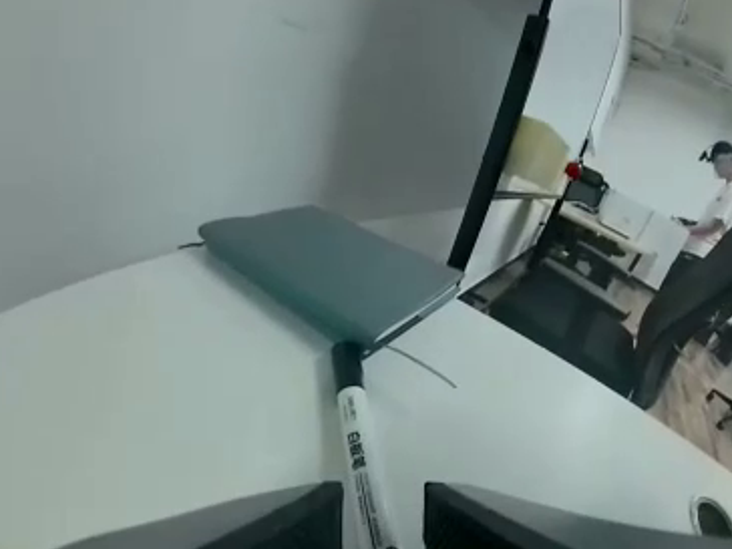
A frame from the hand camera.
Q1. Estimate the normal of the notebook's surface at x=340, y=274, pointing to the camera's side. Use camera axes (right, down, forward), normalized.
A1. x=0.18, y=-0.87, z=-0.47

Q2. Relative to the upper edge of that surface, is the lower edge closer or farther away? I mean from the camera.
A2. Closer

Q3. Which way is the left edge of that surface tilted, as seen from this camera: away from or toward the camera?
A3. Toward the camera

